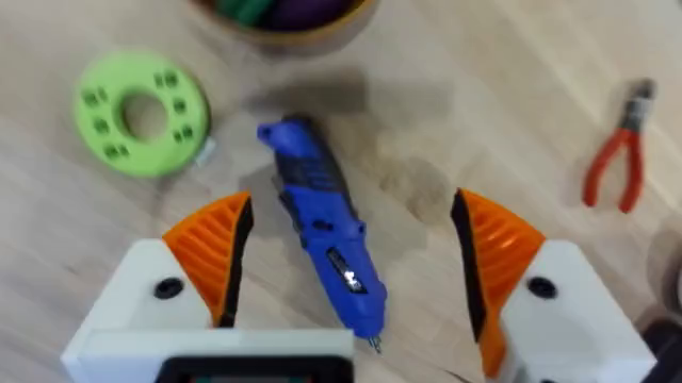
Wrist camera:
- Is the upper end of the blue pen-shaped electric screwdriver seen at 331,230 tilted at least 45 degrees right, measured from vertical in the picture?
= no
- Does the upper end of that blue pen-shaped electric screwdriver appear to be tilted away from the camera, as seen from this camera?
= no
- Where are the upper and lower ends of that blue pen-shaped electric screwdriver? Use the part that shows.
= 286,116 and 378,352
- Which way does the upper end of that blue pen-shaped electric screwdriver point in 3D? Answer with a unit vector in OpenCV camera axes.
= [-0.34, -0.92, -0.20]
